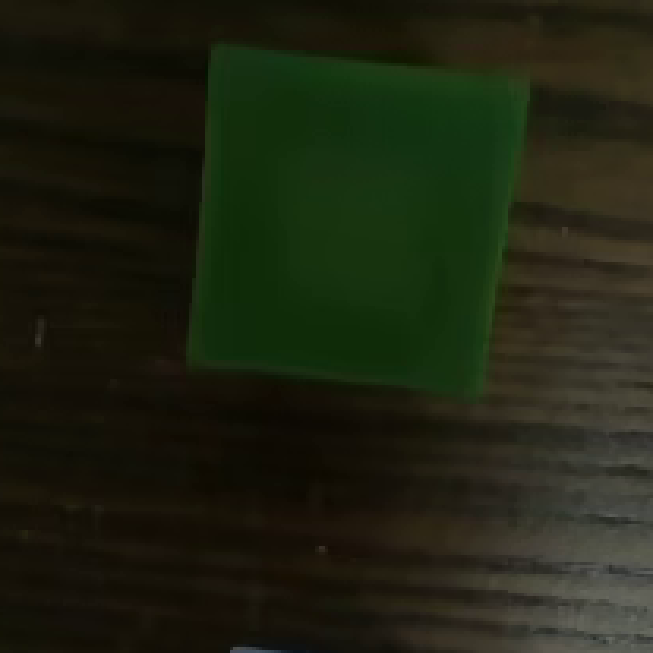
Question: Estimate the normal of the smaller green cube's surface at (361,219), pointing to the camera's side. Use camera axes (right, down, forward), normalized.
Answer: x=-0.02, y=0.04, z=-1.00

